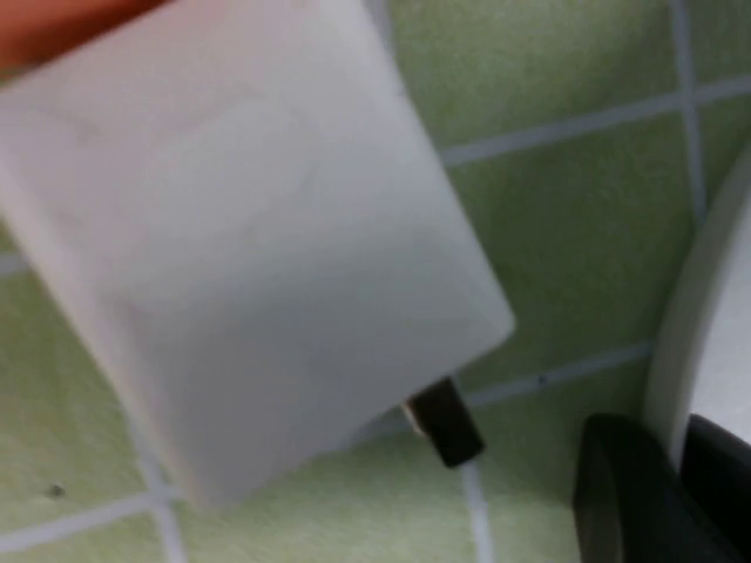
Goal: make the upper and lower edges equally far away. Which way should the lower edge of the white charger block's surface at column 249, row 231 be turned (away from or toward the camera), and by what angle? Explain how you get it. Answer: Normal (right, down, forward): x=0.23, y=0.11, z=-0.97
Result: Turn it 2° toward the camera
